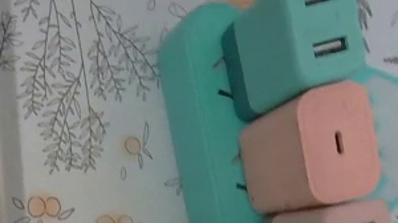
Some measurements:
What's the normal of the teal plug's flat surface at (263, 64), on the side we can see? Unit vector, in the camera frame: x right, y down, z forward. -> (-0.87, 0.16, -0.47)
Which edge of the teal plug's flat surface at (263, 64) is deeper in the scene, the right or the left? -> The left edge
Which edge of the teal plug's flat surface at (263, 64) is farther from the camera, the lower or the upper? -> The lower edge
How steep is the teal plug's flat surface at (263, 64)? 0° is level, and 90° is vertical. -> 80°
